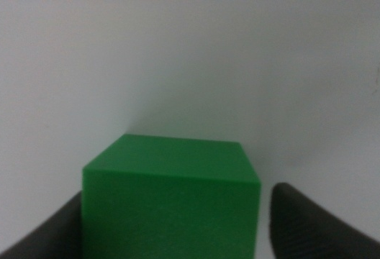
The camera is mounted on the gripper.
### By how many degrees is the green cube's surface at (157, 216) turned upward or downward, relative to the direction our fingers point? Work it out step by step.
Normal (right, down, forward): [-0.01, 0.12, -0.99]
Fingers: [-0.04, -0.36, 0.93]
Result: upward by 14°

